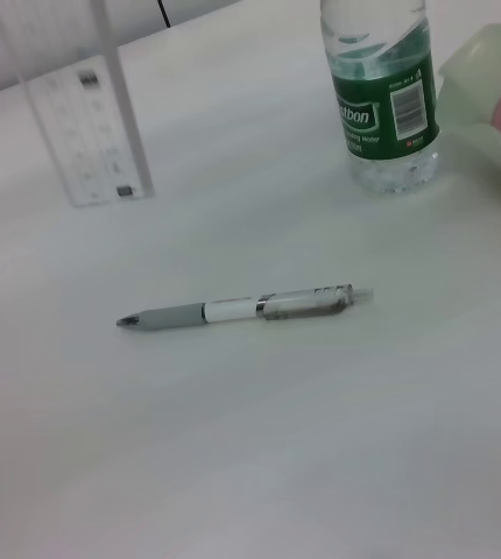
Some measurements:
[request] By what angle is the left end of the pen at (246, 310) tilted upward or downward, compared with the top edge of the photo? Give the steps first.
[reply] Ends: left (116, 323); right (372, 297)
Result: Down by 6°.
